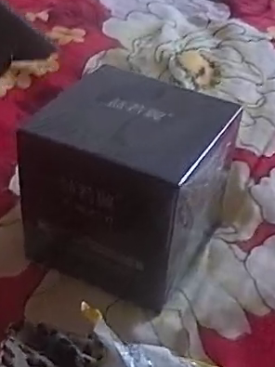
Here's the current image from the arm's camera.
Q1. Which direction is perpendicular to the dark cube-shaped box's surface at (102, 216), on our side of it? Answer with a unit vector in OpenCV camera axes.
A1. (-0.44, 0.47, -0.76)

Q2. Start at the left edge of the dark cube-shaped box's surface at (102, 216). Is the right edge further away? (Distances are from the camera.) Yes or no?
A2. No.

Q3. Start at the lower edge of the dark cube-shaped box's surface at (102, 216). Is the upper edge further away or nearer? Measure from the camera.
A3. Nearer.

